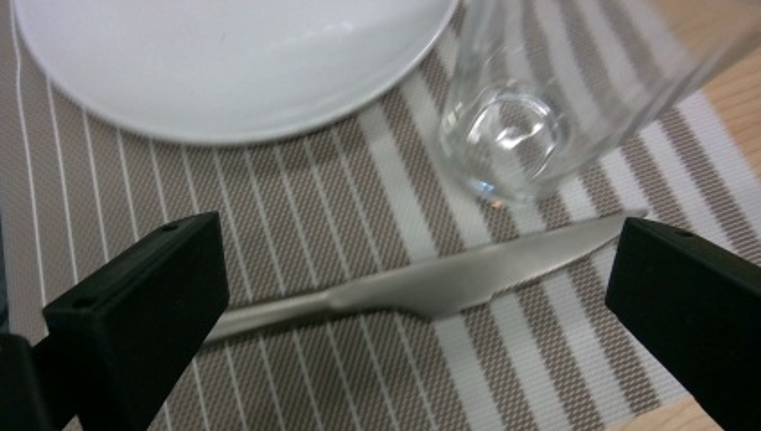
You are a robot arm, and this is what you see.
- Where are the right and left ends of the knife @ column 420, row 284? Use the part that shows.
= column 651, row 230 and column 204, row 333
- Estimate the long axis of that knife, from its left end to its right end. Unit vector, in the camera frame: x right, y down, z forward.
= x=0.98, y=-0.21, z=0.06
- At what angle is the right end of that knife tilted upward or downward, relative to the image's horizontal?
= 13 degrees upward
